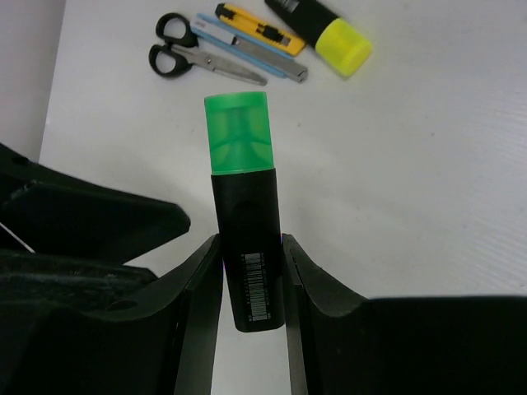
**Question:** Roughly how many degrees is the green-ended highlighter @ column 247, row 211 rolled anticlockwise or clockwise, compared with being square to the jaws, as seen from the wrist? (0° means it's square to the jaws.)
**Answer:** anticlockwise by 4 degrees

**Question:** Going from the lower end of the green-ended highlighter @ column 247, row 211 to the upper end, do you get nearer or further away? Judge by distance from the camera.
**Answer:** nearer

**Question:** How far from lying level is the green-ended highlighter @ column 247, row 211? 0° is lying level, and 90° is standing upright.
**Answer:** 10 degrees

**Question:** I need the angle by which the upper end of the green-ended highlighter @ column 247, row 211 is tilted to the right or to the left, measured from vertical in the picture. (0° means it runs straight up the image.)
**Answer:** left by 4 degrees

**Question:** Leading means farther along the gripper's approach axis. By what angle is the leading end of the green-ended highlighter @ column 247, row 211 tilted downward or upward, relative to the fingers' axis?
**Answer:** up by 50 degrees

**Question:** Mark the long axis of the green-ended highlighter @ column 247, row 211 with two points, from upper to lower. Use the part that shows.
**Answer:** column 238, row 93 and column 256, row 331

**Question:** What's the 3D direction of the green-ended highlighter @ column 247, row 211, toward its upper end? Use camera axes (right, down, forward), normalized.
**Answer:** x=-0.07, y=-0.98, z=-0.17

